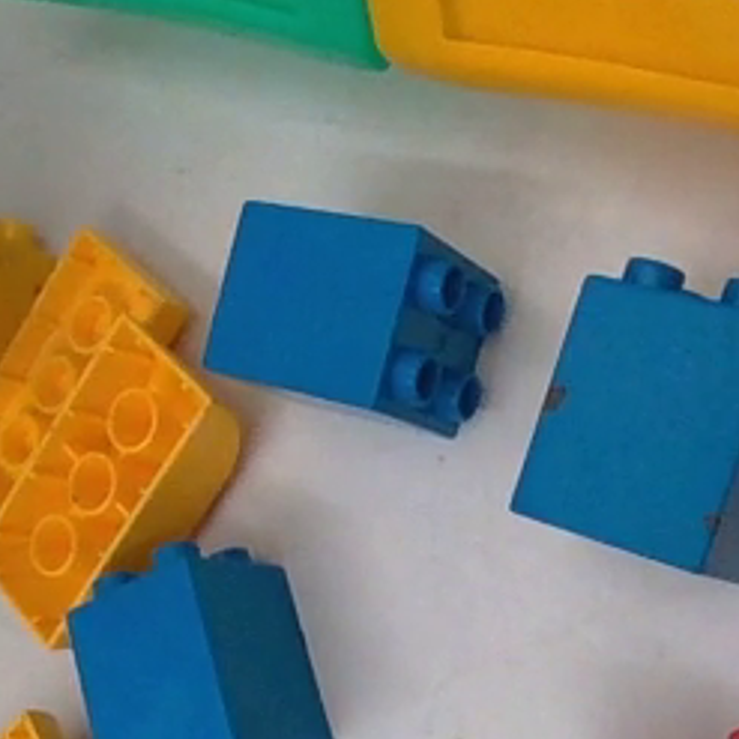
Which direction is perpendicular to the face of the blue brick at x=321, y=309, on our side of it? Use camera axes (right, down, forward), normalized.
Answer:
x=-0.51, y=-0.20, z=-0.84
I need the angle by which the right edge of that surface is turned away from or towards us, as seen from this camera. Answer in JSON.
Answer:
{"direction": "towards", "degrees": 34}
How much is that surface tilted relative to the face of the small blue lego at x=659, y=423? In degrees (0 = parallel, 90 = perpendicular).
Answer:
1°
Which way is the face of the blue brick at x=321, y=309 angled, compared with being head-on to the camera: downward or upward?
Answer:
up
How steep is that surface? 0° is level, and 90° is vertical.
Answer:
0°
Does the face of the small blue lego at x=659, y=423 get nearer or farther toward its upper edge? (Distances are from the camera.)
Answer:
farther
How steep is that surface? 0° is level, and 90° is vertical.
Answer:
1°
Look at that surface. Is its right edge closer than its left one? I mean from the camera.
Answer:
yes
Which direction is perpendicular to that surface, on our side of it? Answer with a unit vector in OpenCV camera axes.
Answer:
x=-0.50, y=-0.21, z=-0.84
